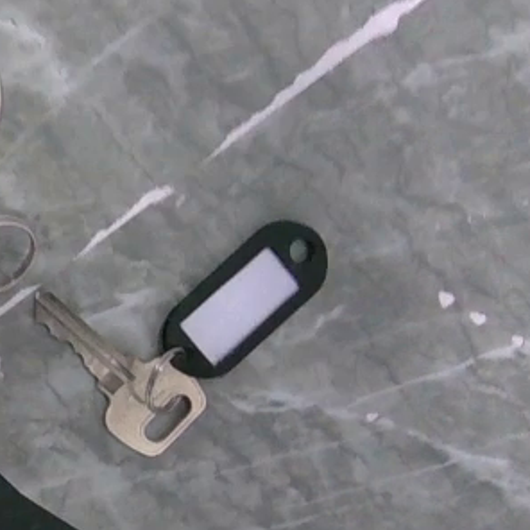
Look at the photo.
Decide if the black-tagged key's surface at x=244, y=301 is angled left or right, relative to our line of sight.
Right.

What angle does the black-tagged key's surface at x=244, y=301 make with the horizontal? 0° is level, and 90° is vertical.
4 degrees.

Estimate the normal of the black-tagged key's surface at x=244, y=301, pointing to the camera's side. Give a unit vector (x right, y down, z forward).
(0.50, 0.01, -0.87)

